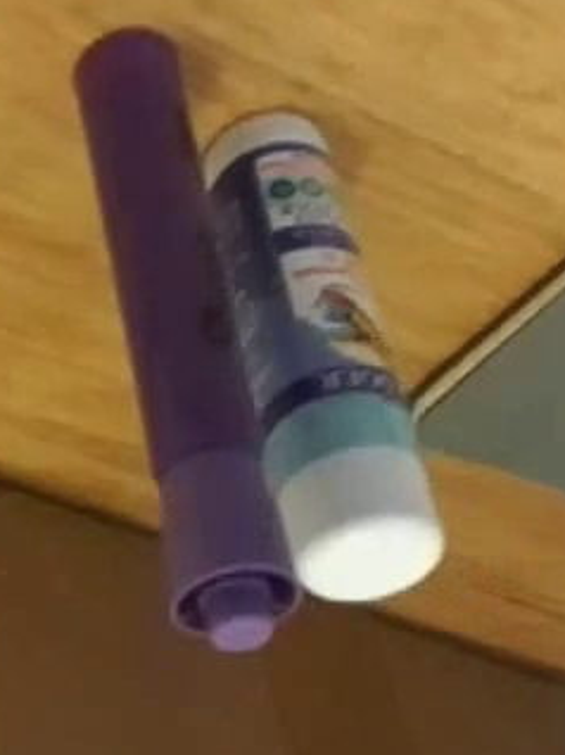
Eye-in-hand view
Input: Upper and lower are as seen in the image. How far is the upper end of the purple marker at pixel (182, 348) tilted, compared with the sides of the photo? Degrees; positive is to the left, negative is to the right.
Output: 12
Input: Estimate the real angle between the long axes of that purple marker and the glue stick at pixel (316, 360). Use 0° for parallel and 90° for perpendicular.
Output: 3°.
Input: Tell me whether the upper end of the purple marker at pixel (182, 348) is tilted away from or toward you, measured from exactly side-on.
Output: Away from me.
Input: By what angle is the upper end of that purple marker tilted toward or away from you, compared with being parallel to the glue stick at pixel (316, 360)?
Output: 3° away from me.
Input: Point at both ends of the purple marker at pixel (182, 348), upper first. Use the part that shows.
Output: (116, 32) and (246, 651)
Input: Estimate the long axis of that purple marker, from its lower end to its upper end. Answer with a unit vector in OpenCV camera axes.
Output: [-0.20, -0.76, 0.62]
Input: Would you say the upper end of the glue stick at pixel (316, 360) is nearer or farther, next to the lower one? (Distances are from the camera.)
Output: Farther.
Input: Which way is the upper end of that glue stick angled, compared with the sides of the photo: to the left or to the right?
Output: To the left.
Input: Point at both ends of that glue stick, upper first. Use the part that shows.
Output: (247, 119) and (383, 597)
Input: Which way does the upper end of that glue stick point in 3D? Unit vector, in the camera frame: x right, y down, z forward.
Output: [-0.22, -0.78, 0.59]
